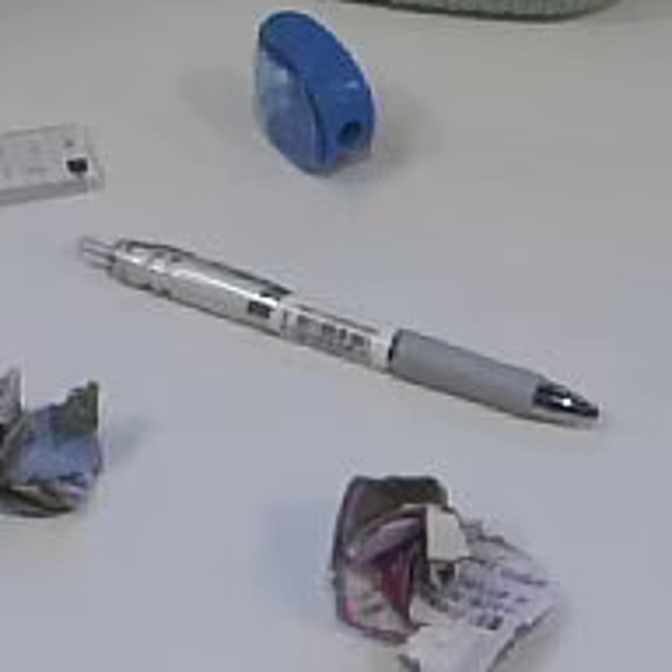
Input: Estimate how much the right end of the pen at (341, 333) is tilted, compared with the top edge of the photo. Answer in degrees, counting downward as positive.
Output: 19
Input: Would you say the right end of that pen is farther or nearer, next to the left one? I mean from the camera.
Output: Nearer.
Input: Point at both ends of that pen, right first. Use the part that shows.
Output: (595, 420) and (81, 242)
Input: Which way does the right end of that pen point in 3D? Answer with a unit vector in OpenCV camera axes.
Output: x=0.89, y=0.31, z=-0.33
